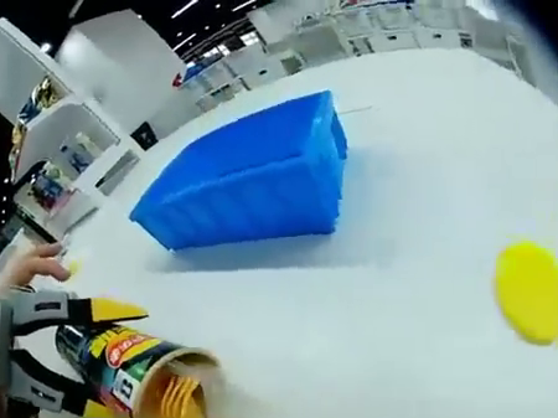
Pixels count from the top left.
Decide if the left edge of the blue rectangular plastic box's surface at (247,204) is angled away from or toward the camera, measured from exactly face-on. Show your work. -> Normal (right, down, forward): [-0.22, 0.71, -0.67]
Result: away from the camera
